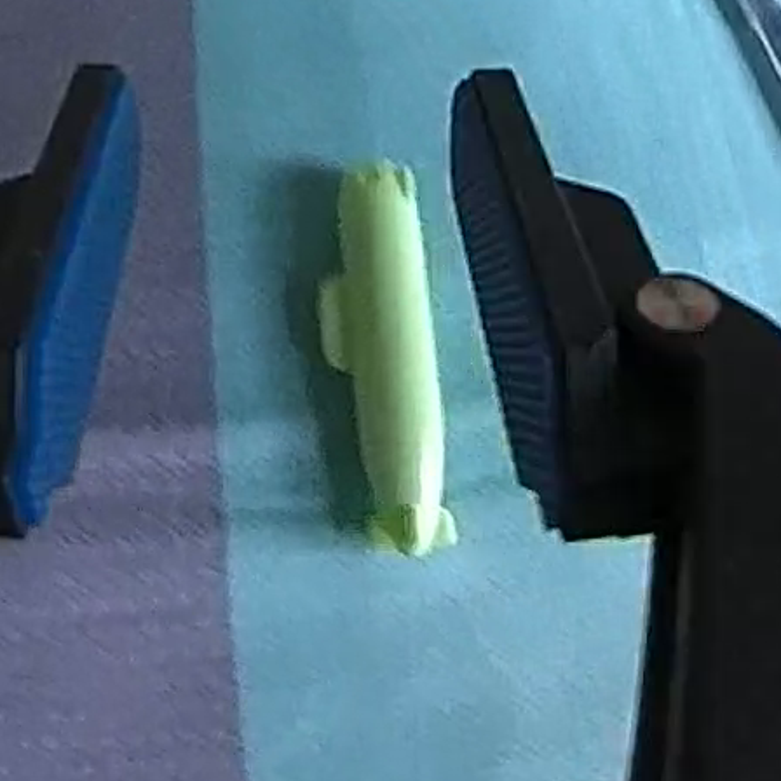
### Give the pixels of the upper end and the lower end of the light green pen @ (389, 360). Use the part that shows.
(365, 163) and (412, 555)

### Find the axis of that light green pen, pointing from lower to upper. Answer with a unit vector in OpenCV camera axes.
(-0.12, -0.98, 0.17)

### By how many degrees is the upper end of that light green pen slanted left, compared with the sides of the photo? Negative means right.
7

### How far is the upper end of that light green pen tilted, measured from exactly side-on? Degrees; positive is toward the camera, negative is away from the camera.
-12

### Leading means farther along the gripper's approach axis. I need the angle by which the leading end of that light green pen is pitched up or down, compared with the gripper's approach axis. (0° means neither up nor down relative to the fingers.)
34° up

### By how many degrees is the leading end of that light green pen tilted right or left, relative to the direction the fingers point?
6° left

